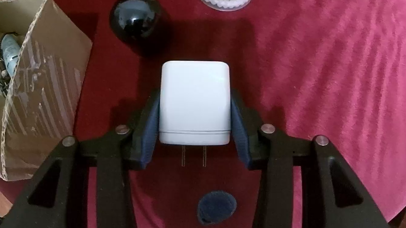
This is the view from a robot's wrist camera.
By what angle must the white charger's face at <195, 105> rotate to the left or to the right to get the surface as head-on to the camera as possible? Turn it to the left by 2°
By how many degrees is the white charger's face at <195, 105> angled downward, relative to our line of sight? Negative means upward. -4
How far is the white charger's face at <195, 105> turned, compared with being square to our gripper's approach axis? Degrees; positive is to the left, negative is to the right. -2
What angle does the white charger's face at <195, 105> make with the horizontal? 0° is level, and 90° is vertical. 4°
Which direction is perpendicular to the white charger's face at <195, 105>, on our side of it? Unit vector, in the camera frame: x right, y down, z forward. (0.07, -0.02, -1.00)
